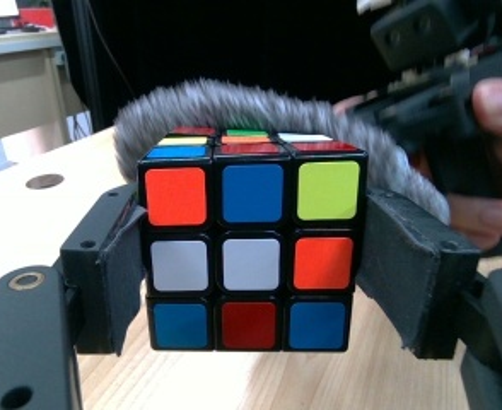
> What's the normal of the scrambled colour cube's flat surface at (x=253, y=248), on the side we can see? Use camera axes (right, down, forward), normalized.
(0.05, 0.29, -0.95)
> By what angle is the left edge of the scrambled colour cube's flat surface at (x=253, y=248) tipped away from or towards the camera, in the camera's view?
4° towards
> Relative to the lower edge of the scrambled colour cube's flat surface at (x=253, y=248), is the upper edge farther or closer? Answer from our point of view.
Closer
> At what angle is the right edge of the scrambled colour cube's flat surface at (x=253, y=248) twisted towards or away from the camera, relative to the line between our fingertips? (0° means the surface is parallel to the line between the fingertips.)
3° towards
